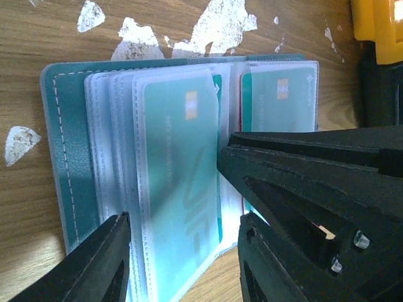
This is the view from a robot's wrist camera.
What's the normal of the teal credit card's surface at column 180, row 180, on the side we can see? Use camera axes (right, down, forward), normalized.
[0.84, 0.16, -0.51]
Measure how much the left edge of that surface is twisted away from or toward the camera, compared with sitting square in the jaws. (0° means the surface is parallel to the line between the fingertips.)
54° toward
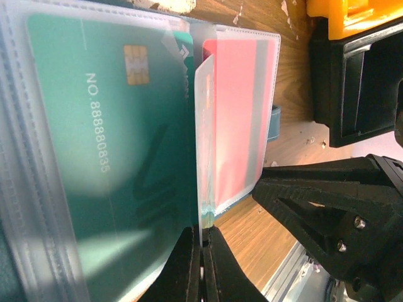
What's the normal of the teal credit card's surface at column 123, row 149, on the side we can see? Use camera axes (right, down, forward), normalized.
[0.76, 0.23, -0.61]
